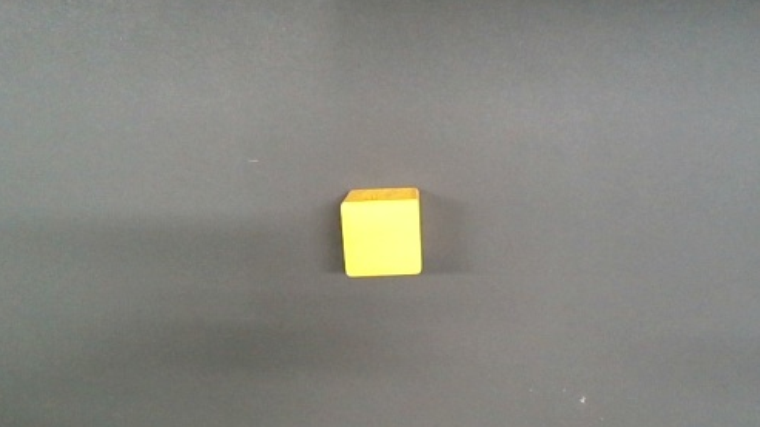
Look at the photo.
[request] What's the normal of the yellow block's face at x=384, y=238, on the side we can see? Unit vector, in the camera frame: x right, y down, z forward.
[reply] (-0.01, 0.18, -0.98)
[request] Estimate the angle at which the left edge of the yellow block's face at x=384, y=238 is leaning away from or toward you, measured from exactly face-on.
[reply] 0 degrees
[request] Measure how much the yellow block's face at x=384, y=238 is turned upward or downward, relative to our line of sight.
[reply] 13 degrees downward
